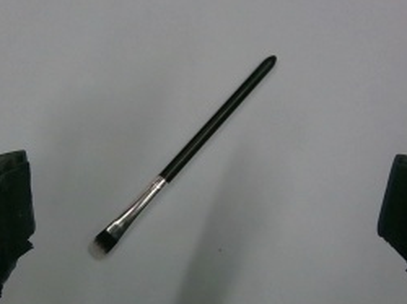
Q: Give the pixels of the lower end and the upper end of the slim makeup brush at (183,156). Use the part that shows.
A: (92,255) and (275,57)
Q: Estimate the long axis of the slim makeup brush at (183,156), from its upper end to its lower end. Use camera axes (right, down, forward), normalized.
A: x=-0.65, y=0.72, z=-0.23
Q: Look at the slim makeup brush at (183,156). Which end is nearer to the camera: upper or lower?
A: The lower end
